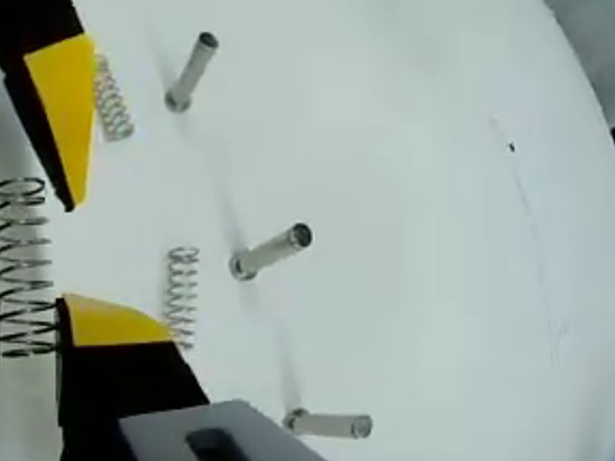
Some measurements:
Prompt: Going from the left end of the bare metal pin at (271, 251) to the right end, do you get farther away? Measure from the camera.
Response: Nope

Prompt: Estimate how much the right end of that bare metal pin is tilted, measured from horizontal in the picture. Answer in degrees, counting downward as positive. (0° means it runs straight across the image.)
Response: -28

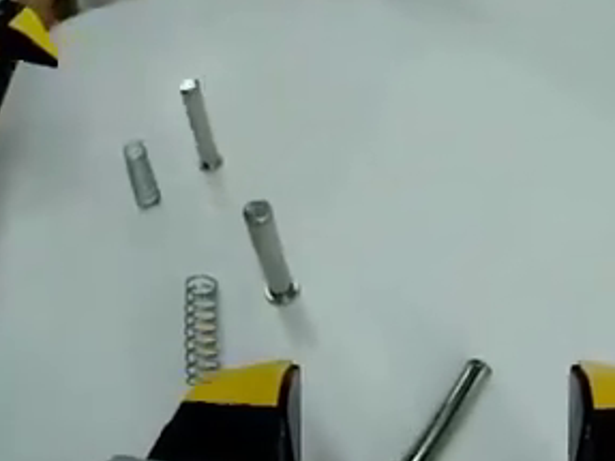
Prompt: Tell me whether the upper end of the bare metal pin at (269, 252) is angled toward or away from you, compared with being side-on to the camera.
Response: Toward

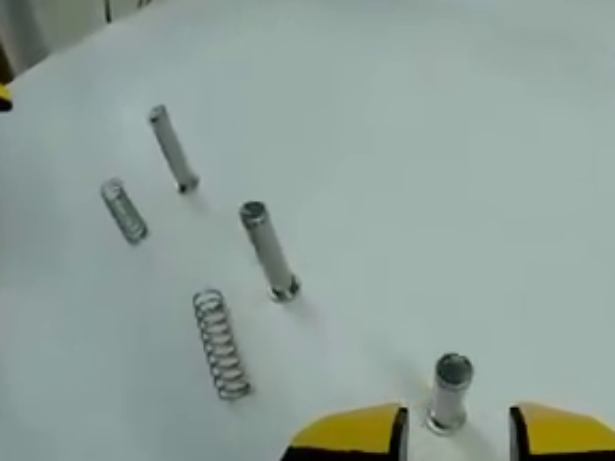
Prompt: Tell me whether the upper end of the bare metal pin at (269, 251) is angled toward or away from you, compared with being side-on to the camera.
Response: Toward

